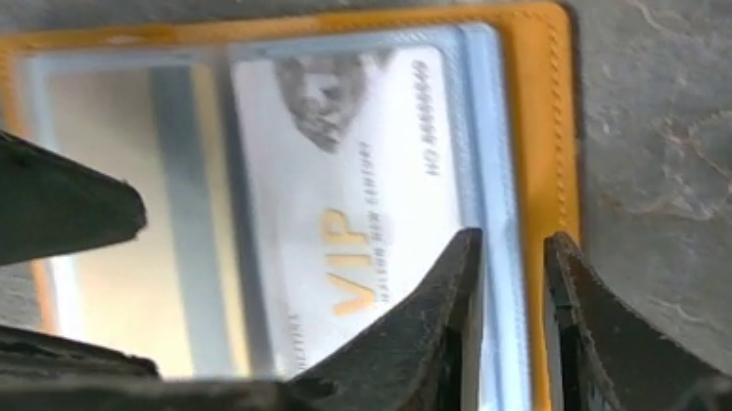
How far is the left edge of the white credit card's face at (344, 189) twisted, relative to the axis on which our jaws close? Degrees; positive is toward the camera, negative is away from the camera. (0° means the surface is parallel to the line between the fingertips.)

-17

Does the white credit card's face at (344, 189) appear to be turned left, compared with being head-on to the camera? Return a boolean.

True

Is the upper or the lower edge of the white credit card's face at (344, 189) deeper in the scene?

Lower.

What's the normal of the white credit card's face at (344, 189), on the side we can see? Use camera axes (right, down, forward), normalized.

(-0.46, 0.19, -0.87)

